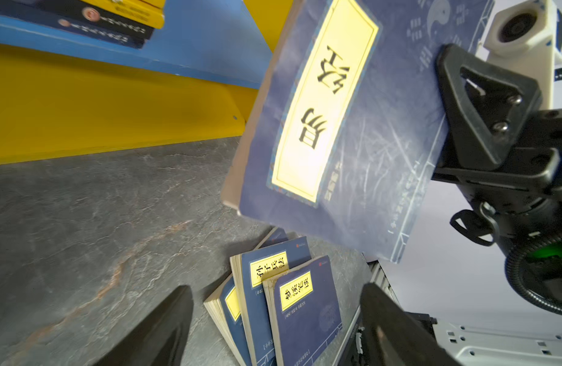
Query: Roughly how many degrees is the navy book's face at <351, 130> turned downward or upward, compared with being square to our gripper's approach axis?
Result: up by 19 deg
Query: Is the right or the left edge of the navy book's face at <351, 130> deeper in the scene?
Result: right
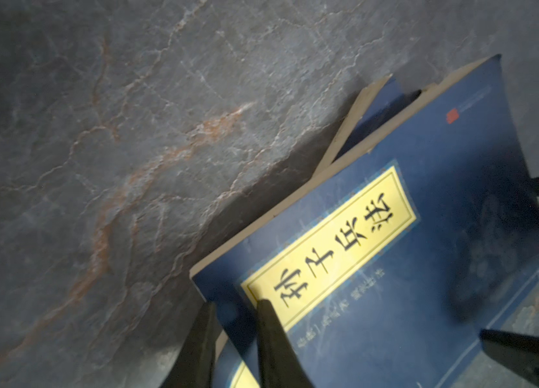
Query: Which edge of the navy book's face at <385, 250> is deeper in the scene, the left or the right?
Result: right
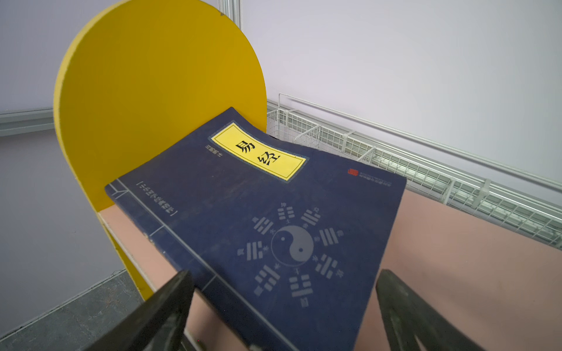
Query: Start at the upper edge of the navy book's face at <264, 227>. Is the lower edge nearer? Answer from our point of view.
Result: yep
